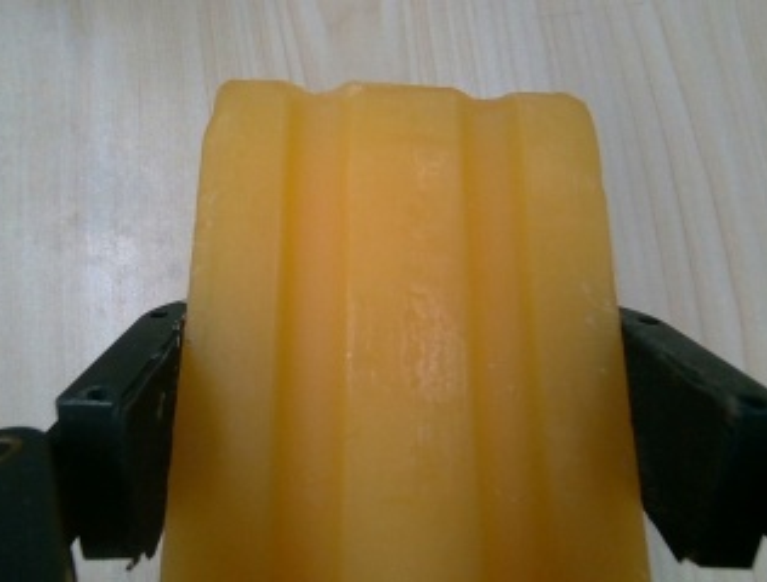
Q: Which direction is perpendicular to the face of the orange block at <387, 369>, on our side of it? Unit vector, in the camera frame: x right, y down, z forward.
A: [0.07, -0.21, -0.97]
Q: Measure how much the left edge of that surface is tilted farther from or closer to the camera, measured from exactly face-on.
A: Closer to the camera by 5 degrees
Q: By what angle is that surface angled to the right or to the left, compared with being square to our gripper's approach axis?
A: To the left by 1 degree
